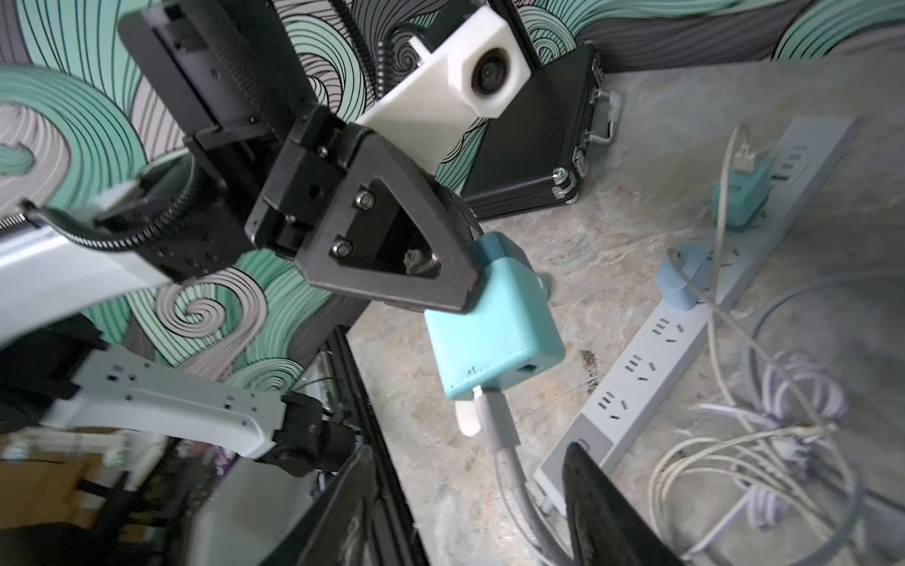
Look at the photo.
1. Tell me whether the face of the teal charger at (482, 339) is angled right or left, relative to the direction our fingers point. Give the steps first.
Normal (right, down, forward): x=-0.51, y=-0.14, z=-0.85
Fingers: x=0.03, y=-0.45, z=0.89
Result: Left.
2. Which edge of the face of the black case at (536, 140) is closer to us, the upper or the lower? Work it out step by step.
Normal (right, down, forward): x=-0.59, y=-0.49, z=-0.64
Result: The lower edge.
